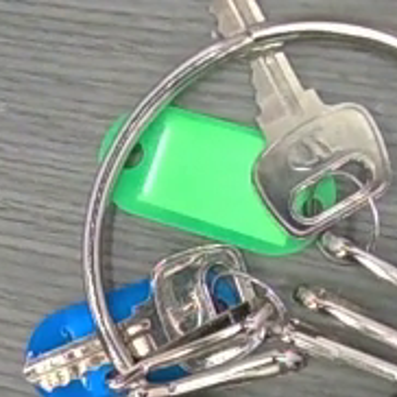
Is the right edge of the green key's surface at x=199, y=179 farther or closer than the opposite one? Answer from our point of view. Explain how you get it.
Normal (right, down, forward): x=-0.14, y=-0.15, z=-0.98
Result: closer
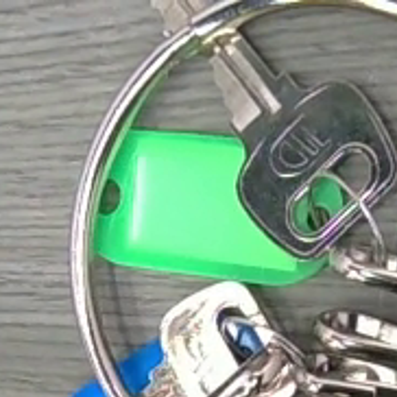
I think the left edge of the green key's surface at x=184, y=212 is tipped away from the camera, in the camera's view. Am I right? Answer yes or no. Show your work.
Normal (right, down, forward): x=-0.44, y=-0.05, z=-0.90
Result: yes
